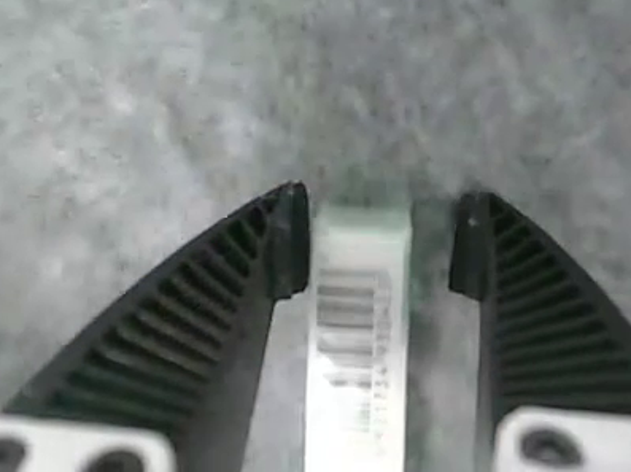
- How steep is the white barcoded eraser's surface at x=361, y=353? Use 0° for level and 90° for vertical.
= 1°
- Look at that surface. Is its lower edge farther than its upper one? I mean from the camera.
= yes
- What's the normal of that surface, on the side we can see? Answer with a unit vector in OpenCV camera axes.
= (-0.16, 0.26, -0.95)
